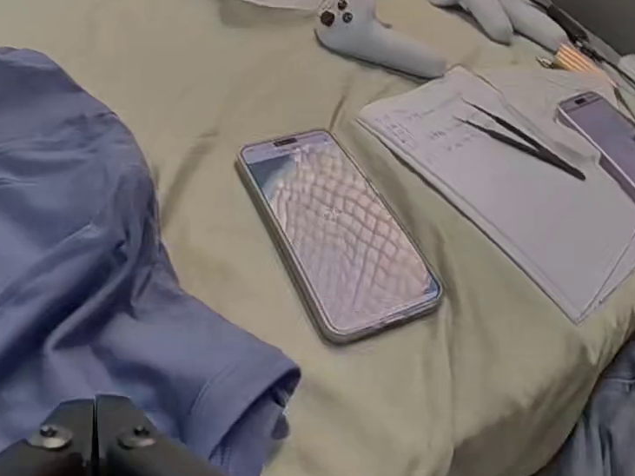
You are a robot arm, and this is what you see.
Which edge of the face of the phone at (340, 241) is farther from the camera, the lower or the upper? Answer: the upper edge
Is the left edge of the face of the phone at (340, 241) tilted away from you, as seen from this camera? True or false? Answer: false
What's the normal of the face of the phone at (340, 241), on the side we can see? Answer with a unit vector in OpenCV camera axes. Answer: [0.14, -0.65, -0.75]
